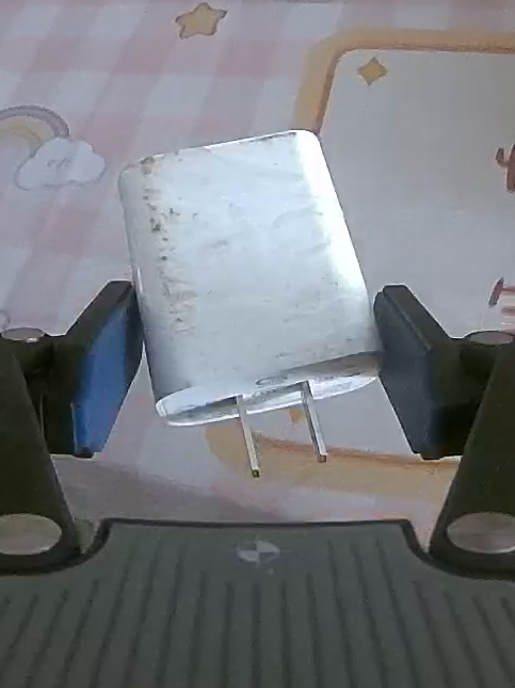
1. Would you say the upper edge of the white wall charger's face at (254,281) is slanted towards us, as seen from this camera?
no
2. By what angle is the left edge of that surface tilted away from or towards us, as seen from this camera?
0°
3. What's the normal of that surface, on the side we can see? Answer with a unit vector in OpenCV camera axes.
x=0.00, y=-0.37, z=-0.93
